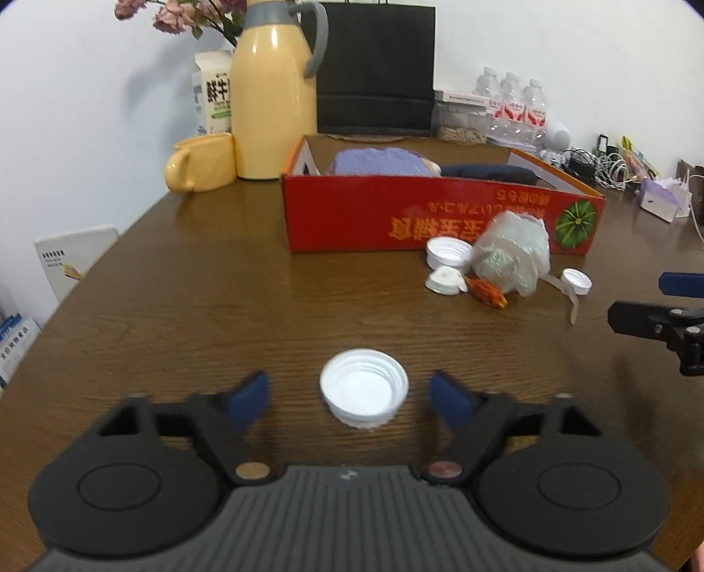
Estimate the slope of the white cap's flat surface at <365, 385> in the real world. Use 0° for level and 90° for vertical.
6 degrees.
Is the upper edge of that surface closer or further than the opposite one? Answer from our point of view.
Further.
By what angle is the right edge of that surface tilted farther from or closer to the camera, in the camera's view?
5 degrees farther from the camera.
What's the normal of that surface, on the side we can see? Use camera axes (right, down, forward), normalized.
(0.04, -0.77, -0.64)
